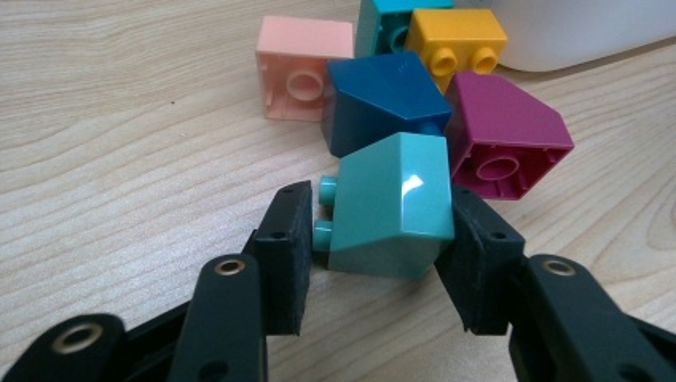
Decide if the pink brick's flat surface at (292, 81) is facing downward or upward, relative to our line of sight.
down
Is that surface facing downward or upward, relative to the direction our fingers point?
down
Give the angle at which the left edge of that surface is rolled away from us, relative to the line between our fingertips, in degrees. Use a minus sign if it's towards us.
2
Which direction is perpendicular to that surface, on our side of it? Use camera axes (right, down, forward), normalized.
x=-0.04, y=0.87, z=-0.50
